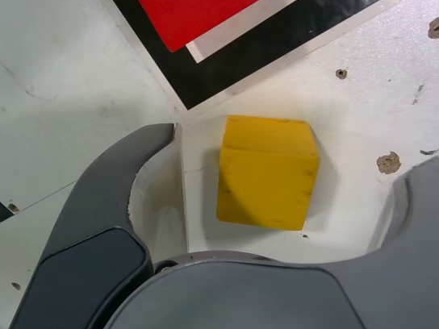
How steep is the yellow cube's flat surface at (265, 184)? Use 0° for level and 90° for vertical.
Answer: 4 deg
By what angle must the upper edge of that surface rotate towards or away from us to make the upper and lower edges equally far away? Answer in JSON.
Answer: {"turn": "away", "degrees": 31}
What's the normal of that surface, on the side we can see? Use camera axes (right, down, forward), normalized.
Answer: [-0.14, 0.47, -0.87]
